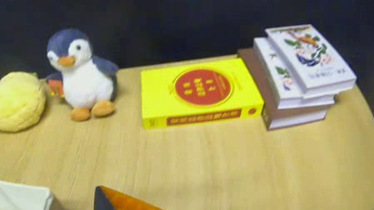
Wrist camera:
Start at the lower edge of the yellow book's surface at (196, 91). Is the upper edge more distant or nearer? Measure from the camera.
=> more distant
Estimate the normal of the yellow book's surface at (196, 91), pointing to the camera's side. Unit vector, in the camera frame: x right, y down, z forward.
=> x=-0.01, y=-0.71, z=-0.70
